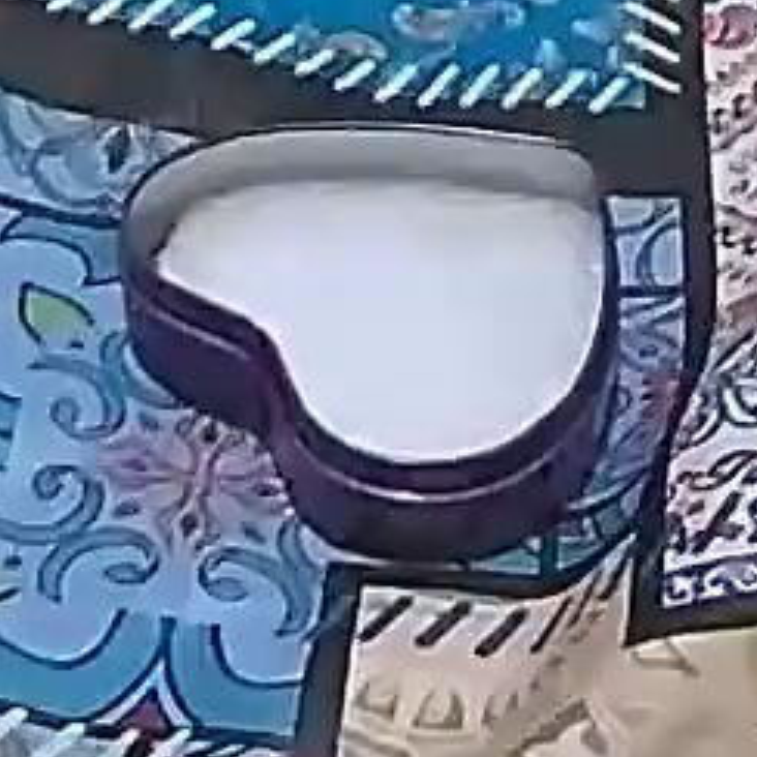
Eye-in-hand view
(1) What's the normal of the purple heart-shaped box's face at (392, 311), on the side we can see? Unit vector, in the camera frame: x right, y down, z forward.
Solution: (-0.07, -0.66, -0.74)
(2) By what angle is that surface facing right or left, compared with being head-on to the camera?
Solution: left by 5 deg
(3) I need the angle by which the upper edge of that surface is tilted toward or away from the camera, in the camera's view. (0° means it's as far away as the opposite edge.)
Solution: away by 44 deg
